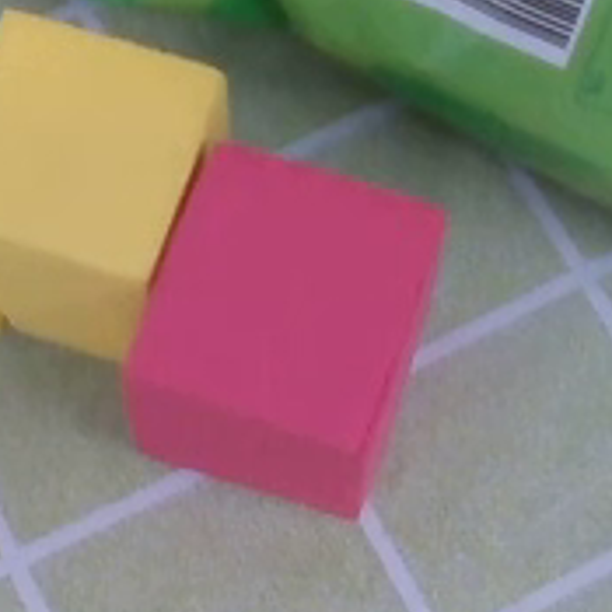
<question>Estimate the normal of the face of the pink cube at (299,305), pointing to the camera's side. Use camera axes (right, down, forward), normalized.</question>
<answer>x=-0.02, y=-0.36, z=-0.93</answer>
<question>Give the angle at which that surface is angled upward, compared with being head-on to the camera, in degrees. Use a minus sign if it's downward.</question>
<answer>21</answer>
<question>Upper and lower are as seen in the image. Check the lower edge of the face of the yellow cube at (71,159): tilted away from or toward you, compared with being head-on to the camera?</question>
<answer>toward</answer>
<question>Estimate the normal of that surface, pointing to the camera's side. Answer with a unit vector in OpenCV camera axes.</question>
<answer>x=0.01, y=-0.38, z=-0.93</answer>
